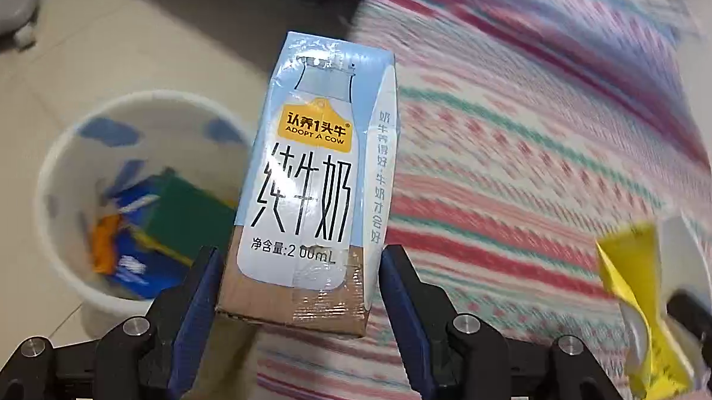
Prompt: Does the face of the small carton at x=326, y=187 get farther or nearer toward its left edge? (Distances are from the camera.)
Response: Nearer

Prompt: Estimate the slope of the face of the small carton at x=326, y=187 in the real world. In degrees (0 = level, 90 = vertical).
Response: 12 degrees

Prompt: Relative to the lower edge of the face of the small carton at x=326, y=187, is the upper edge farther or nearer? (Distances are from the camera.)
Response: Farther

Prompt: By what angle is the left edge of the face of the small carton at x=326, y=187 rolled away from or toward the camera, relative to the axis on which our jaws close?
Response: Toward by 6 degrees

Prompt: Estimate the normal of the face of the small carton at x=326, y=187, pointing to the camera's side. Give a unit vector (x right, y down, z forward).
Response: (0.25, -0.27, -0.93)

